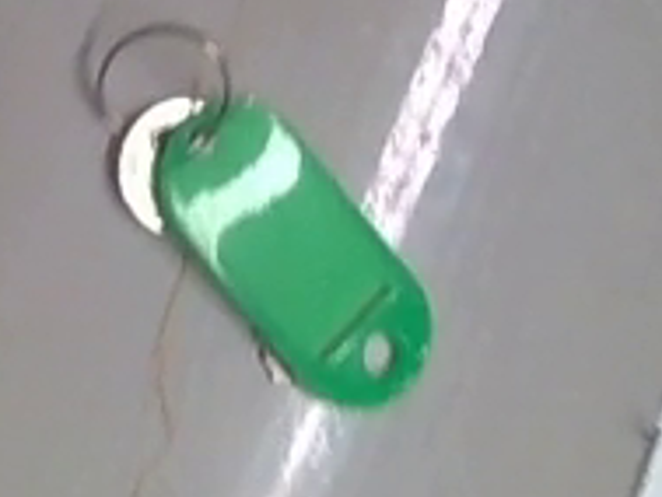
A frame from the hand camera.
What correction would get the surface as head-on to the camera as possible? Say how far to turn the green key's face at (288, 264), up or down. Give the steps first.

Normal (right, down, forward): (0.45, -0.03, -0.89)
Result: turn it 1° down

